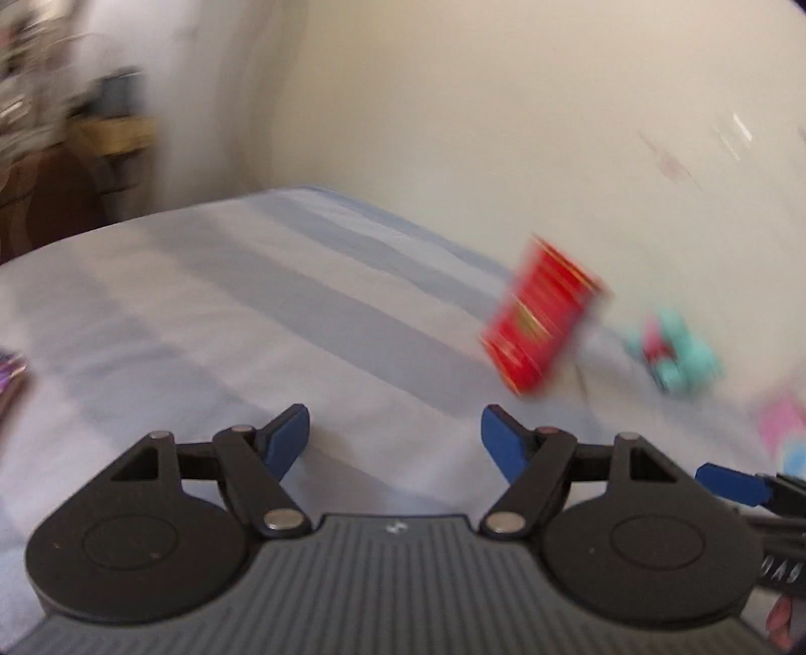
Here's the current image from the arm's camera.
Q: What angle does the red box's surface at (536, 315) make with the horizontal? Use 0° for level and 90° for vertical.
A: 87°
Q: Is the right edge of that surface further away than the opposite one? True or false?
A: false
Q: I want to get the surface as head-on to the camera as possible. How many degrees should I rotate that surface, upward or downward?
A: turn it 7° down
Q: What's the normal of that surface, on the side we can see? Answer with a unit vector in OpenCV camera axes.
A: [-0.87, -0.08, -0.49]
